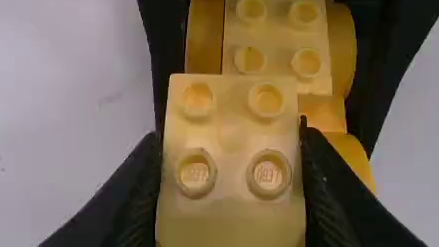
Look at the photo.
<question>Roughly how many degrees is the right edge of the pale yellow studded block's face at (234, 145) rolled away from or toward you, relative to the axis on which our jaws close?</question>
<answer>1° away from me</answer>
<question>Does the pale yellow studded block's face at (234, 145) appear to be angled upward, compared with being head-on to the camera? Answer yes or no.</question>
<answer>Yes</answer>
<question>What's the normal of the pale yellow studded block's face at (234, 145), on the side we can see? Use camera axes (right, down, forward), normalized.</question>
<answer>[-0.02, -0.25, -0.97]</answer>
